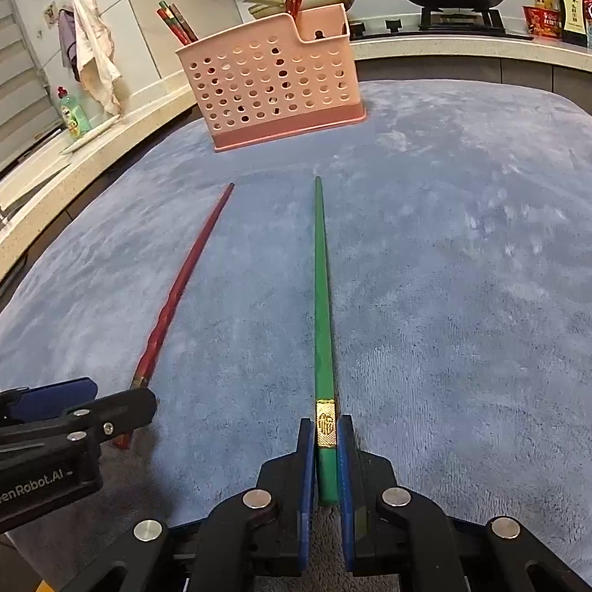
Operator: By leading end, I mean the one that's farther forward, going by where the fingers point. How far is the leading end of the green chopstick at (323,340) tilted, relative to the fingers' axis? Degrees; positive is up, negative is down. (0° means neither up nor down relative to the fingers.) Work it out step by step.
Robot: Ends: upper (318,176); lower (329,505)
Axis, lower to upper (right, down, forward): [0.03, -0.69, 0.72]
Fingers: [0.08, -0.13, 0.99]
Result: 37
